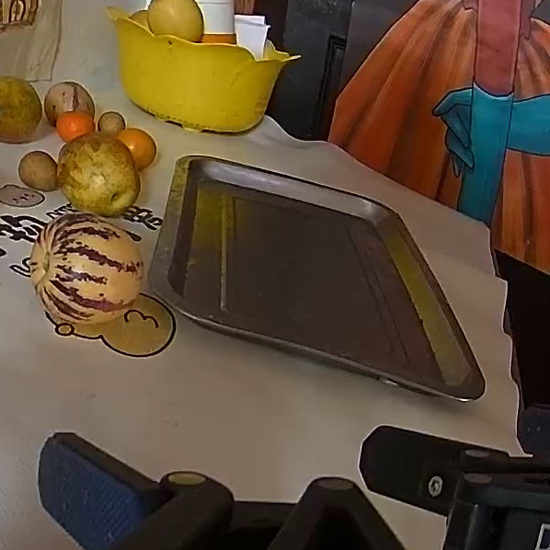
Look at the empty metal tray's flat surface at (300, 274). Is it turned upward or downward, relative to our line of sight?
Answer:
up
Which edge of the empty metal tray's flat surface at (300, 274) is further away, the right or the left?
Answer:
right
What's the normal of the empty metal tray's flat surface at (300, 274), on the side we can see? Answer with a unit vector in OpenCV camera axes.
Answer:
[0.30, -0.88, -0.38]
